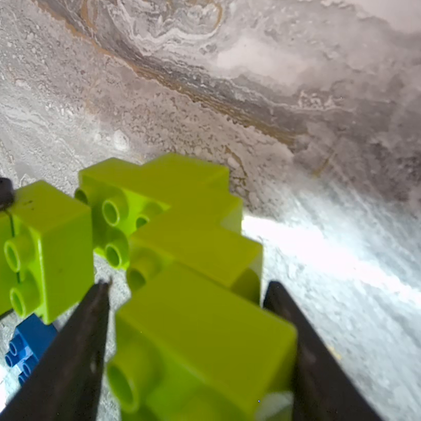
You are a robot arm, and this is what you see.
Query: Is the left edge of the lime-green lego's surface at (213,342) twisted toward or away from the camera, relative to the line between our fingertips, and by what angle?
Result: away by 2°
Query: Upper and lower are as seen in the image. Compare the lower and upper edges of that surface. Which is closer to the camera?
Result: lower
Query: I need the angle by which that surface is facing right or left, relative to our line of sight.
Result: right by 2°
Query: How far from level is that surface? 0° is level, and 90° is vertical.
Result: 82°
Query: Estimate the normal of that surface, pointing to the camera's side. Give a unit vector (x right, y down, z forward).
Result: x=0.01, y=-0.80, z=-0.60
